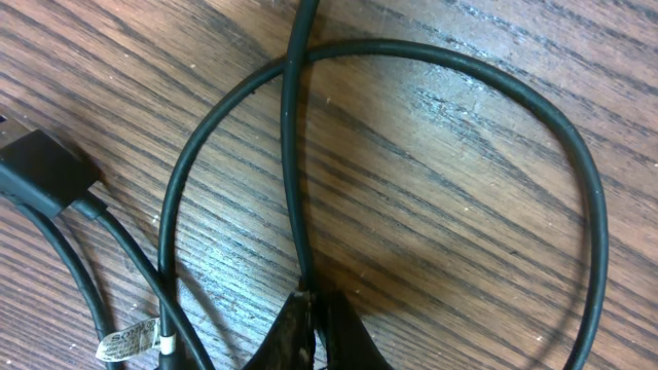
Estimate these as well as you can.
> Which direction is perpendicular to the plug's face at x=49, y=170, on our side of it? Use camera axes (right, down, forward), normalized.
x=0.80, y=-0.34, z=-0.49
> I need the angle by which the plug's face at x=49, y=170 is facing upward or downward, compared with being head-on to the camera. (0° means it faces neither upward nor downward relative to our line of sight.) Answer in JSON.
{"direction": "up", "degrees": 23}
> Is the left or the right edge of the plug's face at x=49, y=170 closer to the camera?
Left
